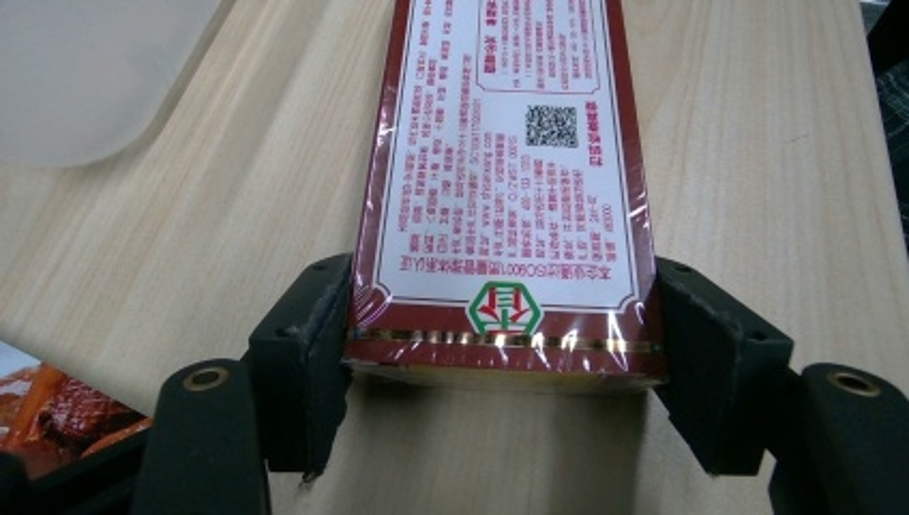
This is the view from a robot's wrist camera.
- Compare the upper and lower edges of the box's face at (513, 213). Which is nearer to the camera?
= The lower edge
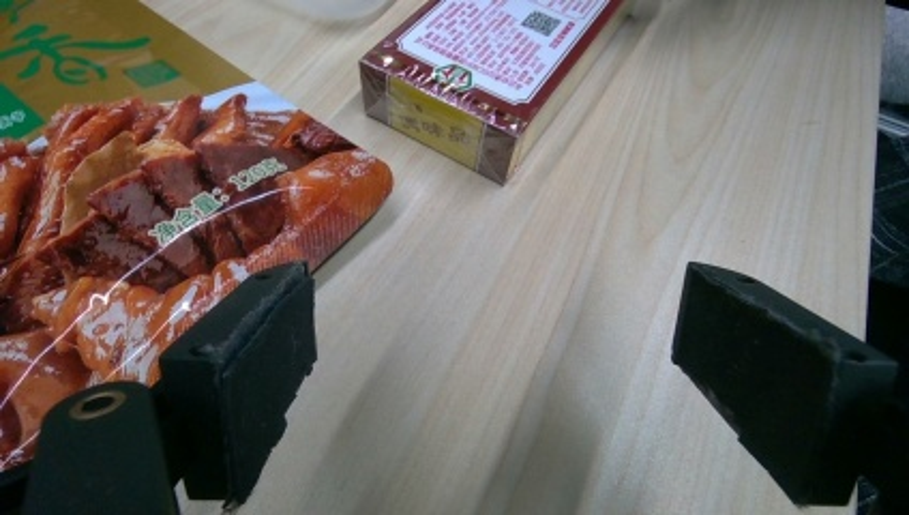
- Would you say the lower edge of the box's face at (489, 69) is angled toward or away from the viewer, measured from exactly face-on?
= Toward the viewer
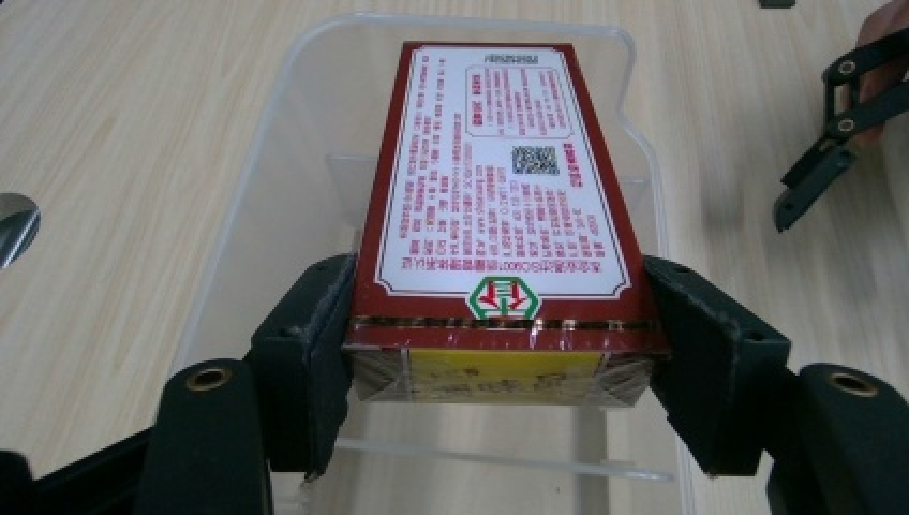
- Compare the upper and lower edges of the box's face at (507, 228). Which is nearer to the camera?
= The lower edge
